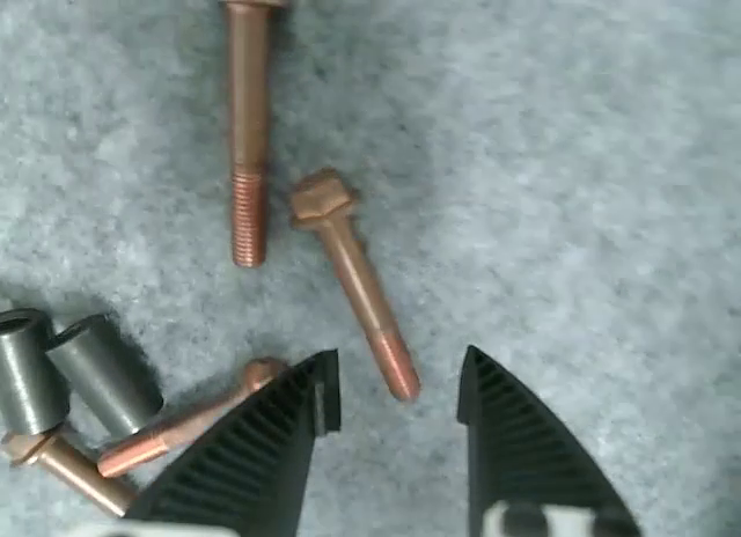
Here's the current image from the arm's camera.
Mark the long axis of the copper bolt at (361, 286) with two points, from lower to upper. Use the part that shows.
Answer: (412, 399) and (310, 174)
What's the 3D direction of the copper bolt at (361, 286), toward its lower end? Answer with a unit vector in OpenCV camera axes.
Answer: x=0.36, y=0.82, z=0.44
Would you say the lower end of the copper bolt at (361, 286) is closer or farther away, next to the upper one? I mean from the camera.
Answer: farther away
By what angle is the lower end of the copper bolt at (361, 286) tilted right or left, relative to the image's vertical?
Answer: right by 24 deg
